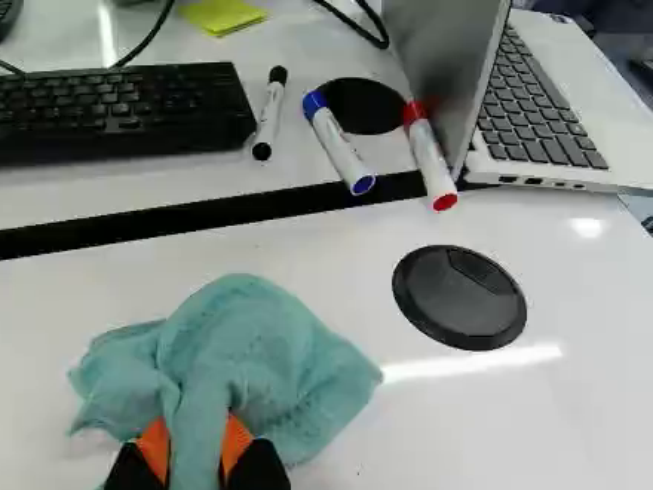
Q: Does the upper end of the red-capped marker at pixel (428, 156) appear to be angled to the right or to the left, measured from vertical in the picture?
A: To the left.
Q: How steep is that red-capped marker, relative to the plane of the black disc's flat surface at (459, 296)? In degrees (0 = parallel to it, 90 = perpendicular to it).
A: 0°.
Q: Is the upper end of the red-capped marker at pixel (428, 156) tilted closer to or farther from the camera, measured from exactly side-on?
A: Farther from the camera.
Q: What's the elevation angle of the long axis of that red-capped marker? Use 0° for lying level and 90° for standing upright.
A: 1°.
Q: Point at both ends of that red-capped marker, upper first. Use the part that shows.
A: (407, 103) and (448, 207)
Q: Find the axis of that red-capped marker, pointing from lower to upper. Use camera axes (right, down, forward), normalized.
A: x=-0.16, y=-0.73, z=0.67
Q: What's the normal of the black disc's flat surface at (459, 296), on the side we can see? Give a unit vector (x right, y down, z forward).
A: x=0.24, y=-0.68, z=-0.69
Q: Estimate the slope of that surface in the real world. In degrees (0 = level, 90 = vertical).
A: 1°.
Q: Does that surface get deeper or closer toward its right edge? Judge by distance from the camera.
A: Deeper.
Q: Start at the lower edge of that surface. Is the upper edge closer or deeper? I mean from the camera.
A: Deeper.
